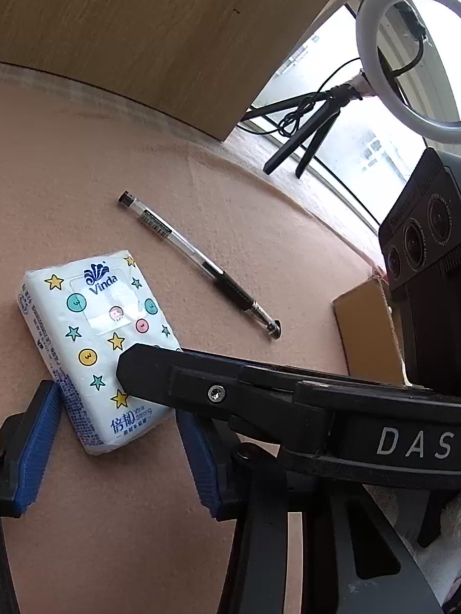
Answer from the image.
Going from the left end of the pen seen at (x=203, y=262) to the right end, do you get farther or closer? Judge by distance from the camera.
Farther.

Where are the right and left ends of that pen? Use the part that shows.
(x=280, y=335) and (x=121, y=194)

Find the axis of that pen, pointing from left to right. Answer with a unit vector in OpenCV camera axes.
[0.70, 0.62, 0.36]

